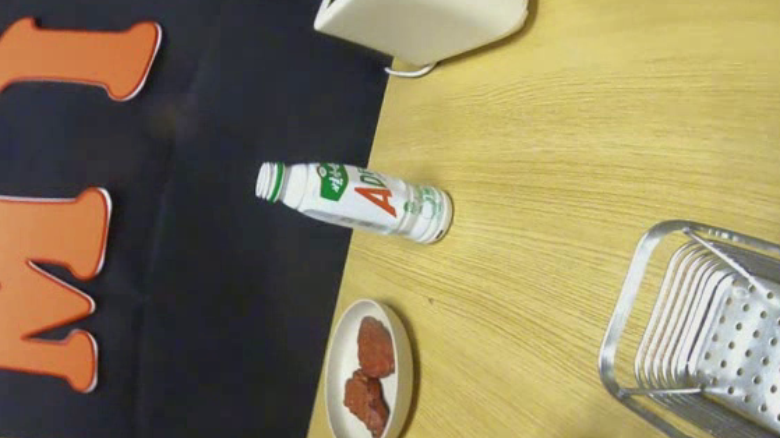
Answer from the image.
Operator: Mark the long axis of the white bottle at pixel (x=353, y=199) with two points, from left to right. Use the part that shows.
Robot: (x=256, y=178) and (x=449, y=224)
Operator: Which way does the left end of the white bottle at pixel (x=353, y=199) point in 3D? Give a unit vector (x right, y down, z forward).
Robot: [-0.91, -0.25, -0.32]
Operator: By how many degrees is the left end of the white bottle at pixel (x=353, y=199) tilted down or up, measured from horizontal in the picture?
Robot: up by 13°
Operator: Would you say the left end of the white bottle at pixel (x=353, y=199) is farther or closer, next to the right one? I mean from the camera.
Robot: closer
